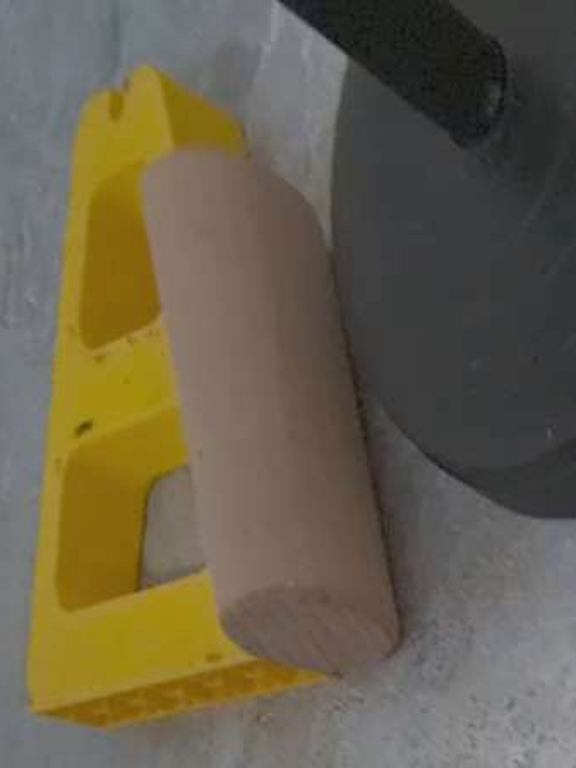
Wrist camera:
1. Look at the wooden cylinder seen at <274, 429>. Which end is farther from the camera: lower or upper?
the upper end
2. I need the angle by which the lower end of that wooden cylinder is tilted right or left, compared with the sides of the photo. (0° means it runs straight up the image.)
10° right
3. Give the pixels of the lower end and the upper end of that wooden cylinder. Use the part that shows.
<316, 670> and <224, 149>
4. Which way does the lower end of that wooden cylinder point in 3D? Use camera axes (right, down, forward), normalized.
x=0.02, y=0.80, z=-0.60
